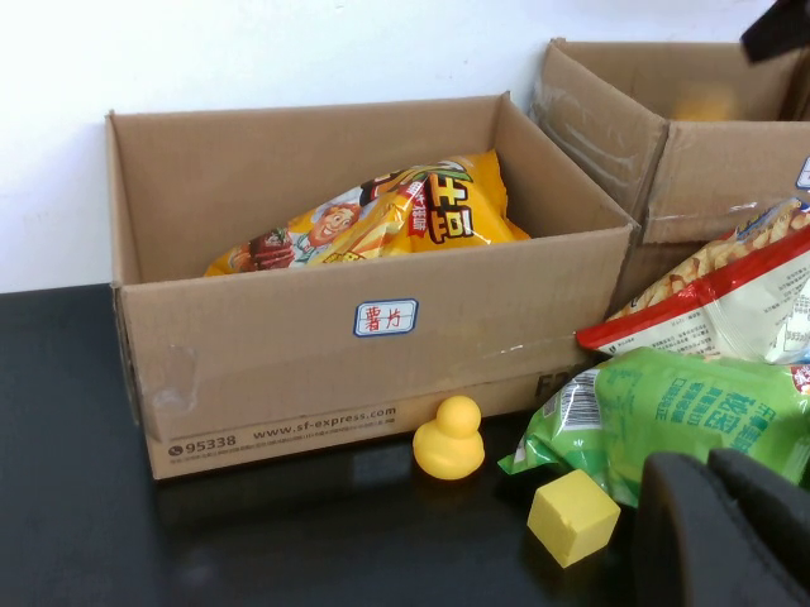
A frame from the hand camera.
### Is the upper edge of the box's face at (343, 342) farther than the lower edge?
nope

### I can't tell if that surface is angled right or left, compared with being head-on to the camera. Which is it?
right

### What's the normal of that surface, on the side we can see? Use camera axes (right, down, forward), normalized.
[0.33, 0.60, -0.72]

